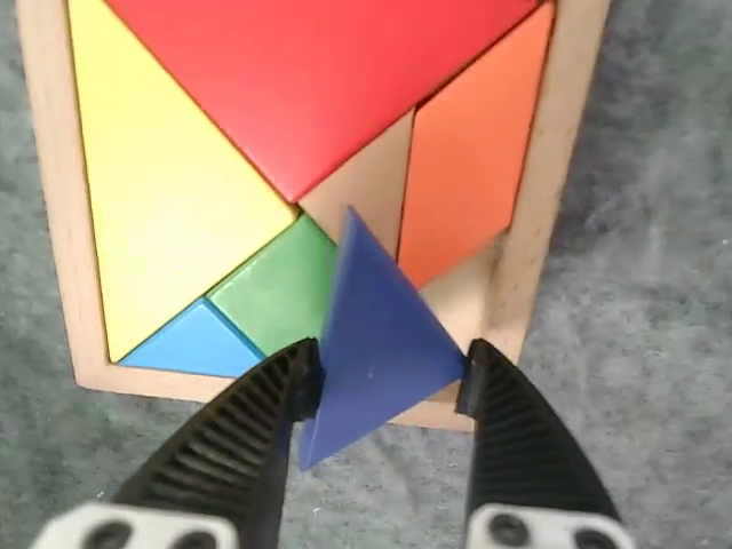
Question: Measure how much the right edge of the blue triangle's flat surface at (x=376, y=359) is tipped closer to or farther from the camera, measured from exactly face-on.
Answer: 3° farther from the camera

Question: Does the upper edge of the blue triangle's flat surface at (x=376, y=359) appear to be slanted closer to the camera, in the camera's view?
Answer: yep

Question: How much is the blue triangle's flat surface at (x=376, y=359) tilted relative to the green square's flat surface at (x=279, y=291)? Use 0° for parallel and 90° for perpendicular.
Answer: 7°

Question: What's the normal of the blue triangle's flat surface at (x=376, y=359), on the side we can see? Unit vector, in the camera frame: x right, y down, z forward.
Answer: x=0.02, y=0.48, z=-0.87

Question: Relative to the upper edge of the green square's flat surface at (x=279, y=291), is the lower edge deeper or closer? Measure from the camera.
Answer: deeper

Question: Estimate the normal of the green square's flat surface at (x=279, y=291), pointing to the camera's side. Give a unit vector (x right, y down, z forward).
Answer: x=-0.06, y=0.40, z=-0.91

